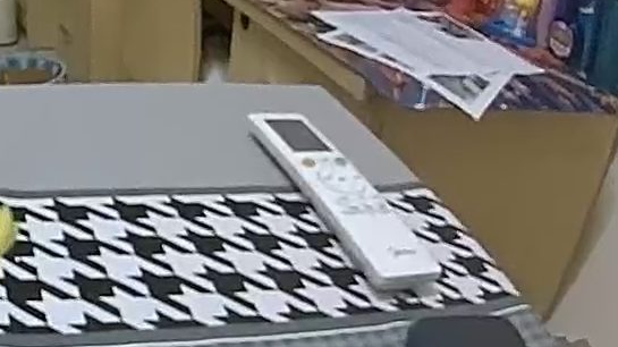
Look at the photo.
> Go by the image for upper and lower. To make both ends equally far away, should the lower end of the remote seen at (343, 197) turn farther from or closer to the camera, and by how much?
Turn it 44 degrees farther from the camera.
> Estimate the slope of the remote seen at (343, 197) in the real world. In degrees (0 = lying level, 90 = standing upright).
0 degrees.
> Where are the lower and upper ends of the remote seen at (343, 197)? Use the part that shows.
(422, 292) and (257, 107)
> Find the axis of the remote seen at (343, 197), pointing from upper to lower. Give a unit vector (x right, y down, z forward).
[0.49, 0.50, -0.71]
